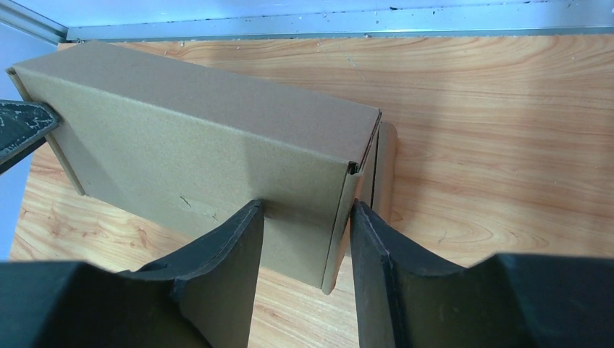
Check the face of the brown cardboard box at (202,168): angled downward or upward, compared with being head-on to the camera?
downward
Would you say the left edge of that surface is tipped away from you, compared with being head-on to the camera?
yes
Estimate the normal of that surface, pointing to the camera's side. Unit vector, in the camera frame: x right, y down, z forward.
[-0.35, 0.56, -0.75]
